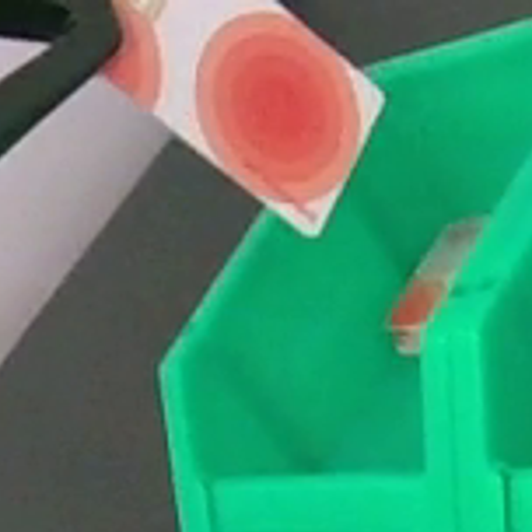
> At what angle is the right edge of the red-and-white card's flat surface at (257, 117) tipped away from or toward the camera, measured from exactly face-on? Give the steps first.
Normal (right, down, forward): x=0.51, y=-0.23, z=-0.83
Result: 32° away from the camera.
